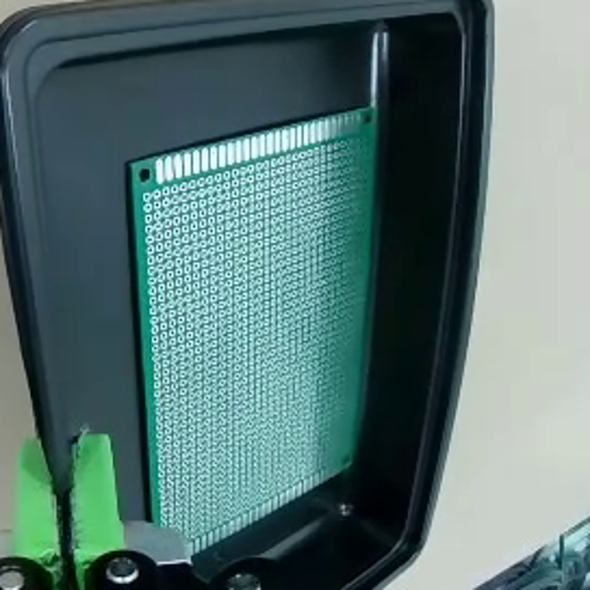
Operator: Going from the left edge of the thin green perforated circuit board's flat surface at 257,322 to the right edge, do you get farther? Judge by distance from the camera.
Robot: yep
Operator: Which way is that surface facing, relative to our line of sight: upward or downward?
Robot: down
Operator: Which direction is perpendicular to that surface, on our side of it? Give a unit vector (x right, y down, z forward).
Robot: [0.68, 0.36, -0.63]
